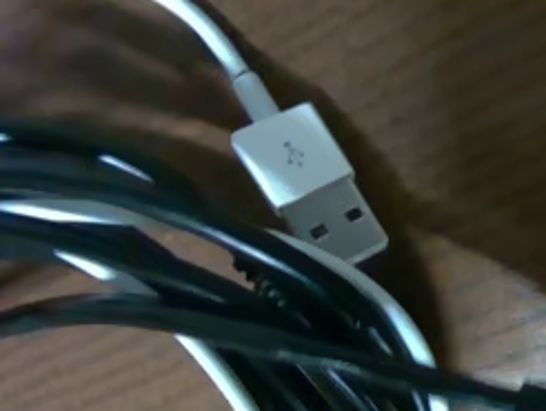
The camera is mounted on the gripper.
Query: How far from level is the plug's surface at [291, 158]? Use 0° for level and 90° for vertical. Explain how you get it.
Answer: Normal (right, down, forward): [-0.17, -0.19, -0.97]
Up: [-0.50, 0.15, -0.85]
Result: 29°
